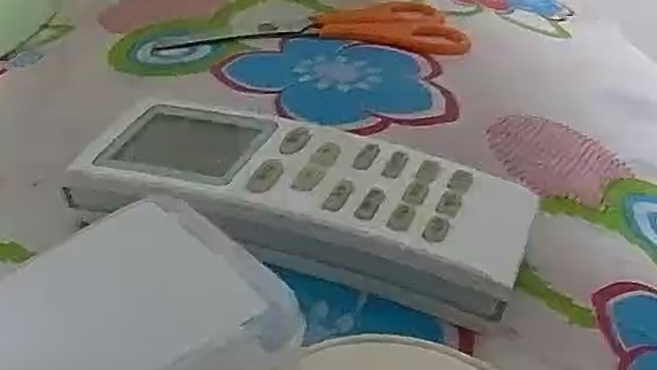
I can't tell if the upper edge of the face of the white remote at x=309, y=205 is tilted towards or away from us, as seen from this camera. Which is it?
Away.
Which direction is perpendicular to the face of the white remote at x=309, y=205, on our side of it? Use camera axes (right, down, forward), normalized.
x=0.05, y=-0.80, z=-0.60
